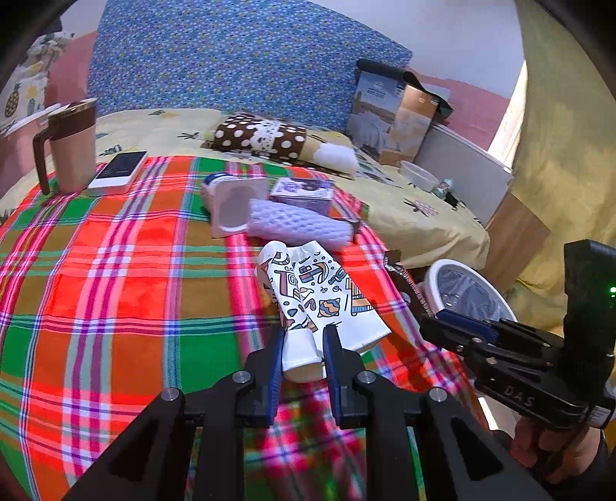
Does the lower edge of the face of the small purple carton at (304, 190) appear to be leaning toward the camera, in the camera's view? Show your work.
Normal (right, down, forward): [-0.02, -0.69, -0.72]
Result: Yes
